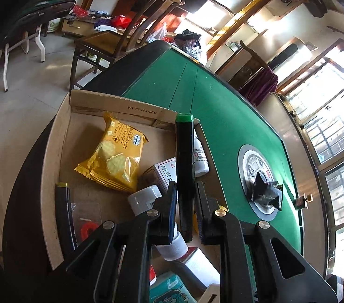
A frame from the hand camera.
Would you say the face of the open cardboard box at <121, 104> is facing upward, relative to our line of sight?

no

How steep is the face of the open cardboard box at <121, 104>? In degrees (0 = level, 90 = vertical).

85°

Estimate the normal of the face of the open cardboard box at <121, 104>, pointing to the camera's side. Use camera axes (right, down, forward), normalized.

(0.26, 0.84, -0.48)

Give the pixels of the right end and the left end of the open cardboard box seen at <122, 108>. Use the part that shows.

<175, 122> and <69, 99>

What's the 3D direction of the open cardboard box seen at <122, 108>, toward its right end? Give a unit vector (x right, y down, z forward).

(0.80, 0.09, 0.59)

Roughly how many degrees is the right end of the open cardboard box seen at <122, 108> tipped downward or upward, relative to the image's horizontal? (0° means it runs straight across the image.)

12° down

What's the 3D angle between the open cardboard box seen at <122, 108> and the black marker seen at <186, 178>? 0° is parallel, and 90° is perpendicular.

73°

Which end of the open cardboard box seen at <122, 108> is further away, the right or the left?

right

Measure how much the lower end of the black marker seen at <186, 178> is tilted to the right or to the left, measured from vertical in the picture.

2° right

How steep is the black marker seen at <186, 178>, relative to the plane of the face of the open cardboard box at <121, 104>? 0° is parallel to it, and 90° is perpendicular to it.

44°

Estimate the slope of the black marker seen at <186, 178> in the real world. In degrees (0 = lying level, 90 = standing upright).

38°

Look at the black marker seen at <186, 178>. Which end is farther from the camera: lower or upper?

lower

